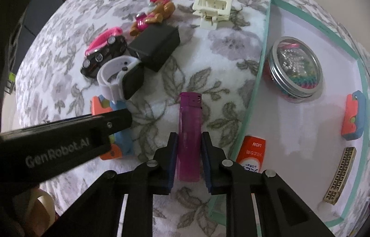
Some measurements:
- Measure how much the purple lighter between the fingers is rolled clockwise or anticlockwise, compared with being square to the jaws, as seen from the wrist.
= Clockwise by 3 degrees
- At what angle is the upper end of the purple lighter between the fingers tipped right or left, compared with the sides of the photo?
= Right by 3 degrees
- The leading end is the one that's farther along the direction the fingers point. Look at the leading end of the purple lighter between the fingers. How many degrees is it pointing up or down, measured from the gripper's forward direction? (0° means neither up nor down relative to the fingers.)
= Up by 59 degrees
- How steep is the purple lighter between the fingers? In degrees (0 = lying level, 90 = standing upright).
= 1 degree
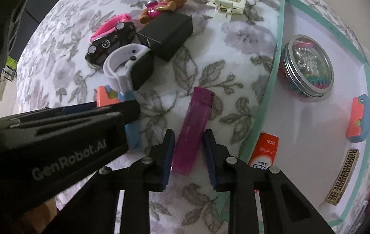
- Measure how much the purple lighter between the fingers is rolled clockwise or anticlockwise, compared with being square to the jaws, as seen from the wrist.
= Clockwise by 19 degrees
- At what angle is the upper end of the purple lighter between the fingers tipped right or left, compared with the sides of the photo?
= Right by 17 degrees
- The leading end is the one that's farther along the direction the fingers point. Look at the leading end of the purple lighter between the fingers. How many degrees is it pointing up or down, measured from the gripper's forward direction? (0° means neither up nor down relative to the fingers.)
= Up by 60 degrees
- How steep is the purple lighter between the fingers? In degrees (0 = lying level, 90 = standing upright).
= 1 degree
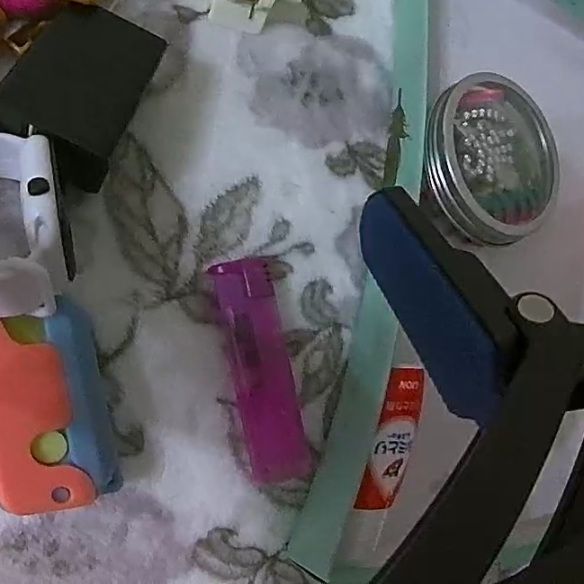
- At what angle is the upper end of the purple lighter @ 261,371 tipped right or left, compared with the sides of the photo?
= Left by 12 degrees
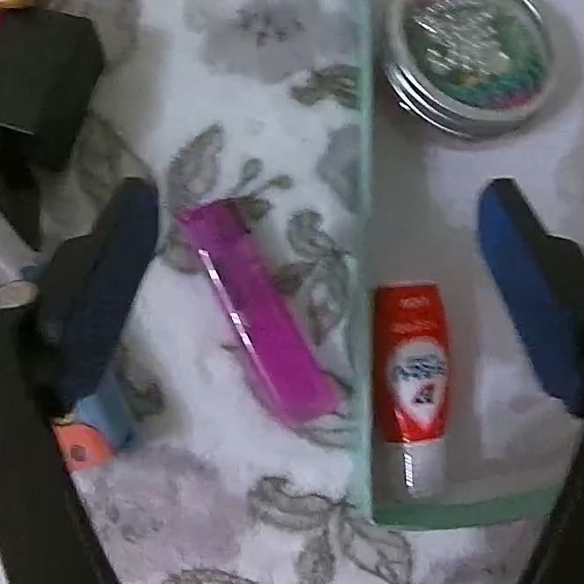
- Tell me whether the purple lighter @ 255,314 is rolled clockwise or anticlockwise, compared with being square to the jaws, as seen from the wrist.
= Anticlockwise
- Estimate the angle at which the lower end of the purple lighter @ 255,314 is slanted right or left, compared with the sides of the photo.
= Right by 27 degrees
